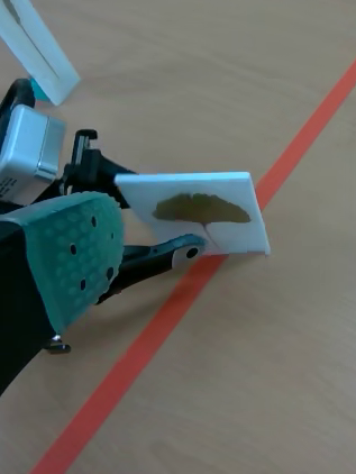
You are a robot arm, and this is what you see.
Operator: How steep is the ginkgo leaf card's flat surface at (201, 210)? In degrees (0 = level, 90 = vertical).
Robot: 89°
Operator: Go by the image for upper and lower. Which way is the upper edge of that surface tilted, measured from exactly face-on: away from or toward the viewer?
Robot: toward the viewer
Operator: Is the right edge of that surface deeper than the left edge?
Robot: no
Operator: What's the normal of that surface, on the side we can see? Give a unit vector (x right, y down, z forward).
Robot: x=-0.15, y=0.86, z=-0.49
